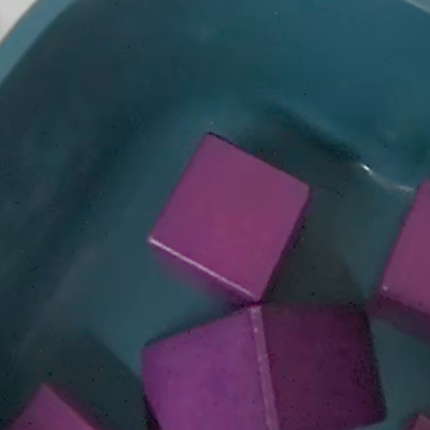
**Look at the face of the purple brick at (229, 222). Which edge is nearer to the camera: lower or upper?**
Lower

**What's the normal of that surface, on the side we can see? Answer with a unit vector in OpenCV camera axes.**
[-0.05, -0.27, -0.96]

